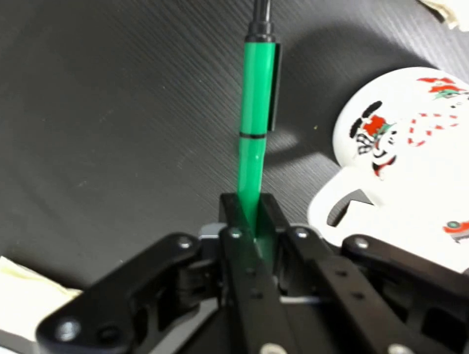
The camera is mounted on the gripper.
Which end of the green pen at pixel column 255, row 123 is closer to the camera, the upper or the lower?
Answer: The upper end
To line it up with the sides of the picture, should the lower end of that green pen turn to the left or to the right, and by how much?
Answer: Turn it to the right by 5°
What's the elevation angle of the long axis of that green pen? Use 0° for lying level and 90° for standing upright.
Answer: 11°
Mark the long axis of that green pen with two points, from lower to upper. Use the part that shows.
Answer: column 246, row 235 and column 265, row 0
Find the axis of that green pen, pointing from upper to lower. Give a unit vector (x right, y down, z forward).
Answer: [-0.05, 0.91, 0.41]
